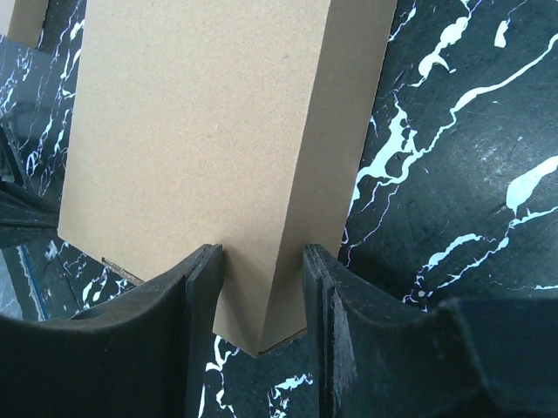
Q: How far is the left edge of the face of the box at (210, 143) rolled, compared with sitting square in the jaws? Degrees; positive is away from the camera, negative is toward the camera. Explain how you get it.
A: Normal (right, down, forward): (-0.55, -0.01, -0.83)
Line between the fingertips: (1.00, 0.00, 0.03)
Result: 35
